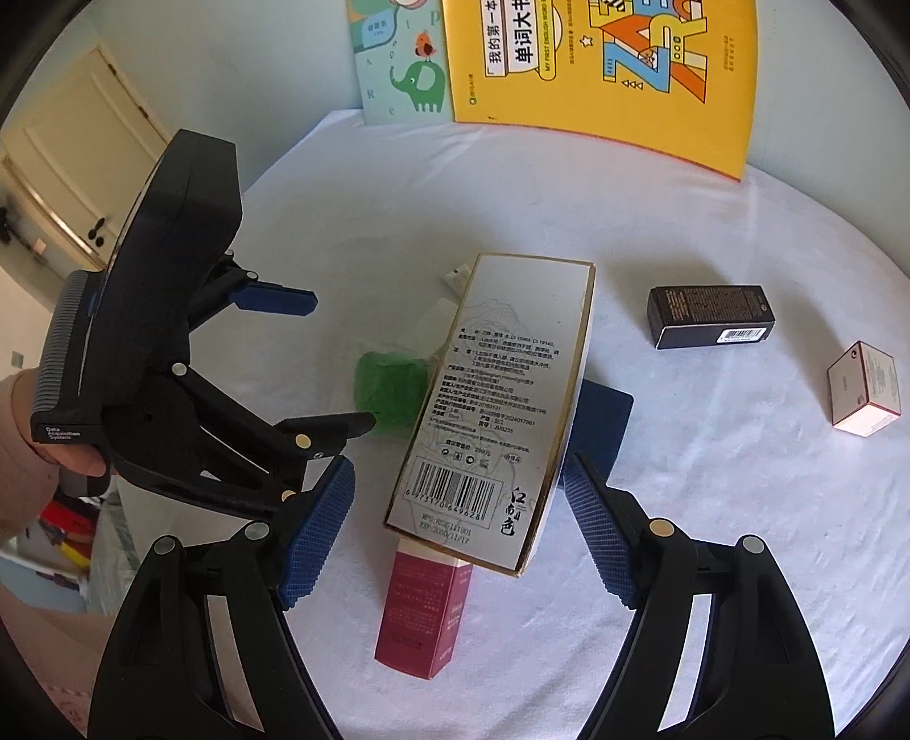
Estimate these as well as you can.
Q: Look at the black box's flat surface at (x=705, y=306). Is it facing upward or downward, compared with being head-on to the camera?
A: upward
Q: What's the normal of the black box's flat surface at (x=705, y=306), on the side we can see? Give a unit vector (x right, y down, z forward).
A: (-0.28, -0.38, -0.88)
